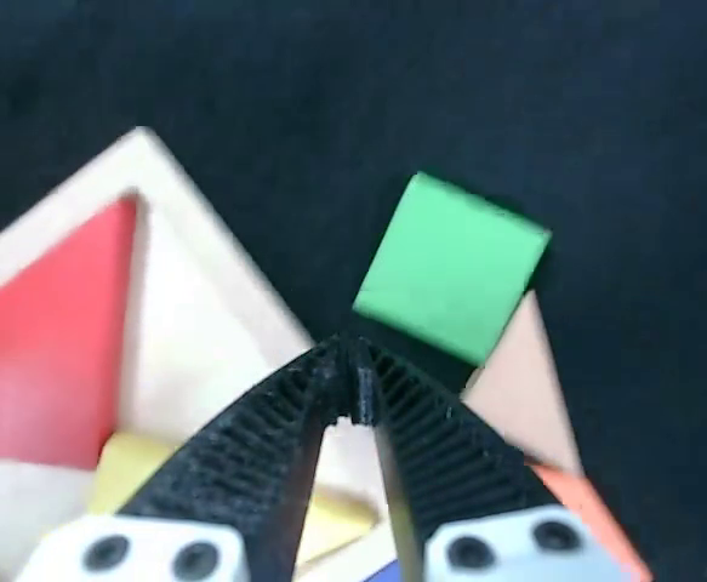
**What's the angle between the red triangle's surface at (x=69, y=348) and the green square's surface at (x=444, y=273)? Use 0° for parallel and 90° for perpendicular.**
3 degrees.

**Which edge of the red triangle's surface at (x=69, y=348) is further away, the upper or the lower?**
Lower.

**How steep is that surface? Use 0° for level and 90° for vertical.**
0 degrees.

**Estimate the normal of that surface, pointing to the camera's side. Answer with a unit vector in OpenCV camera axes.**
(-0.04, 0.11, -0.99)

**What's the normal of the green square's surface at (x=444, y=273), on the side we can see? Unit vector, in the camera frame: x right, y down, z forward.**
(-0.09, 0.12, -0.99)

